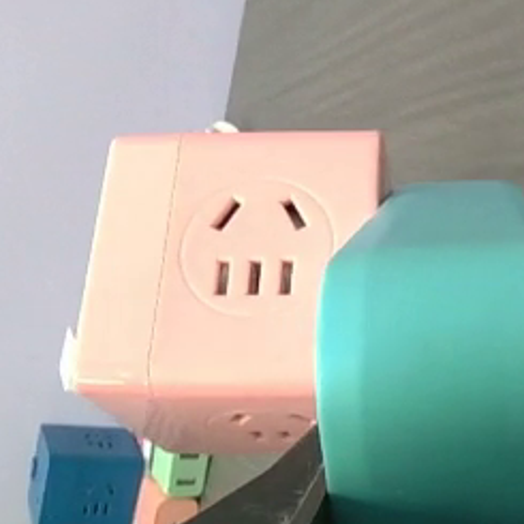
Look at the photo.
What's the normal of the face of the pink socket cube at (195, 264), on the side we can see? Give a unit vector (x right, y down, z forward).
x=-0.21, y=-0.44, z=-0.88
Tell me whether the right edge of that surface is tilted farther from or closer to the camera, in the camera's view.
closer
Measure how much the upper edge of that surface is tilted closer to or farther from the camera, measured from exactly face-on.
farther by 27°
